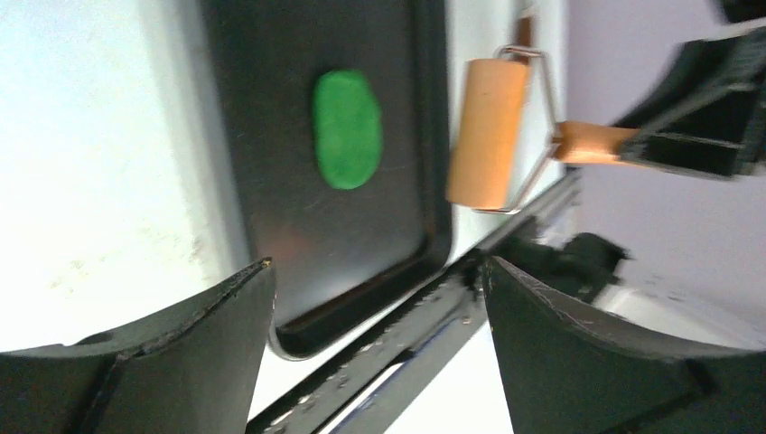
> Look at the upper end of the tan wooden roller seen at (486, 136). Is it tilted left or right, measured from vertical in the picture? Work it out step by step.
Ends: upper (499, 59); lower (474, 208)
Result: Right
